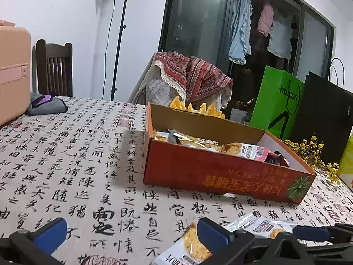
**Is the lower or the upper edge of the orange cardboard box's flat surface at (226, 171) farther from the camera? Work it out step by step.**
Normal (right, down, forward): (0.11, 0.41, -0.90)
Result: The lower edge

